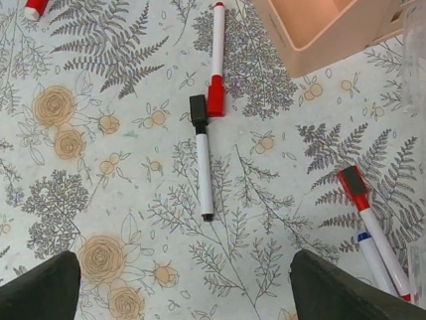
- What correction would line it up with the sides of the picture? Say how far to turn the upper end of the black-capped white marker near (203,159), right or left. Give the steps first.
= Ends: upper (197,95); lower (208,221)
Result: turn it right by 5°
